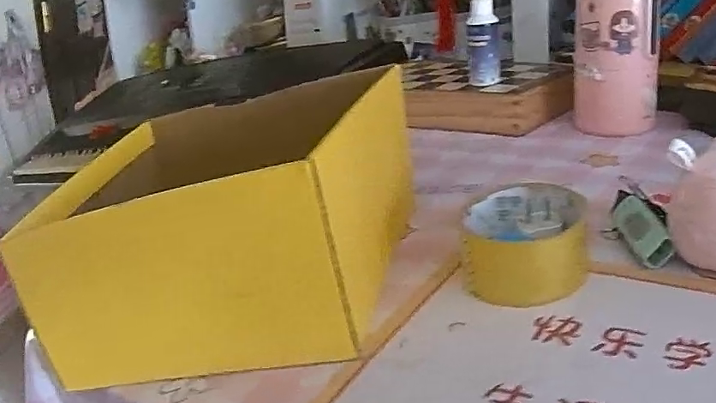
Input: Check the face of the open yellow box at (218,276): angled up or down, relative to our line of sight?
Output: down
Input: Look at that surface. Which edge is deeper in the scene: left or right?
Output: left
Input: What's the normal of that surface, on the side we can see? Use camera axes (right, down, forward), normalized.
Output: x=-0.21, y=0.43, z=-0.88
